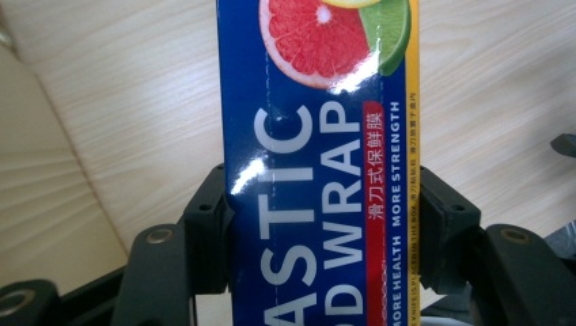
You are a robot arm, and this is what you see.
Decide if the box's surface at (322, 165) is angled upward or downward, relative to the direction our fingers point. Up.
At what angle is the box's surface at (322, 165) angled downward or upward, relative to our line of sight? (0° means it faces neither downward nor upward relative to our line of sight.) 3 deg down.
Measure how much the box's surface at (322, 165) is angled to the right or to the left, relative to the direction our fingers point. 2 deg right.
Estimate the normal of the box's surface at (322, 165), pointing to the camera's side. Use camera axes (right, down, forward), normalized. [0.02, 0.04, -1.00]
